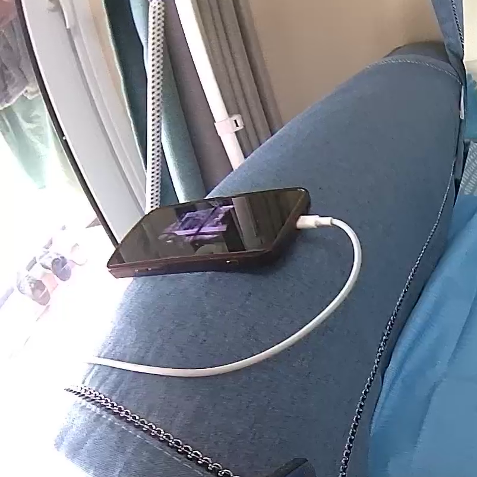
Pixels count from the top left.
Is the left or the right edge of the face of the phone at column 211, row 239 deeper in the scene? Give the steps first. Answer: Normal (right, down, forward): x=-0.36, y=-0.78, z=-0.51
Result: the left edge
